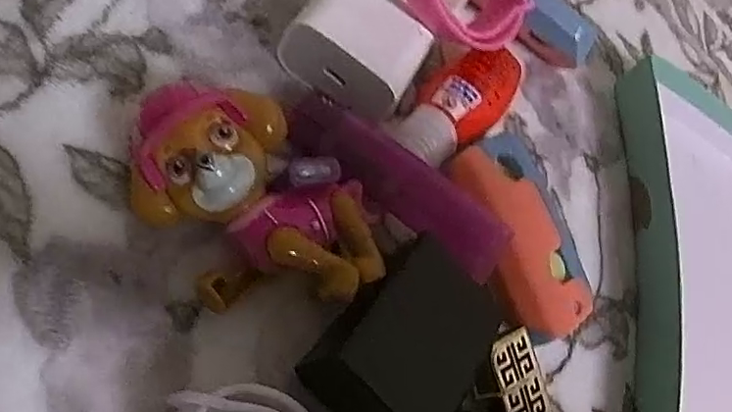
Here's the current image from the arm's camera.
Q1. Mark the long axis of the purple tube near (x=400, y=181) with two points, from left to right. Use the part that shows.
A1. (x=294, y=105) and (x=499, y=263)

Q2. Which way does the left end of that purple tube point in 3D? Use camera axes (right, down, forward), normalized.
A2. [-0.80, -0.59, 0.14]

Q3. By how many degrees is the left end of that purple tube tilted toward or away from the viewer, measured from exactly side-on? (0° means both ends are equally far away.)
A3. Away from the viewer by 7 degrees.

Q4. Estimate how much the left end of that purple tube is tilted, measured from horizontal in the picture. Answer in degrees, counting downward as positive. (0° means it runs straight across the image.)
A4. -38

